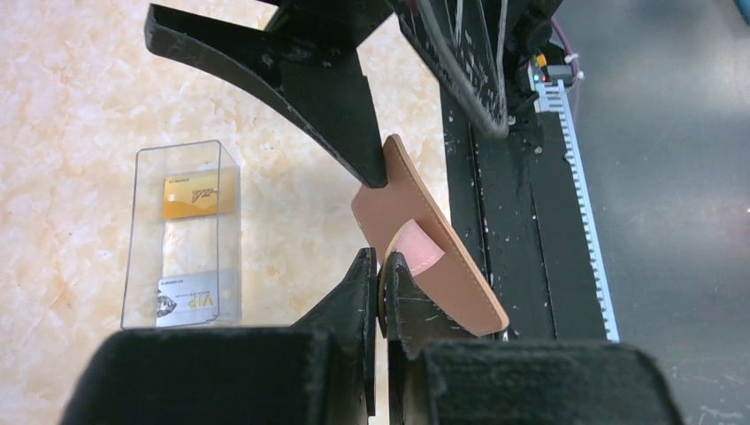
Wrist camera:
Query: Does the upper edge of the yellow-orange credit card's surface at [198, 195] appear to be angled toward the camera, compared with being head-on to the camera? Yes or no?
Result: no
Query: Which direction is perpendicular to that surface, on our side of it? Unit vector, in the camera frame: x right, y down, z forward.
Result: (-0.03, -0.34, -0.94)
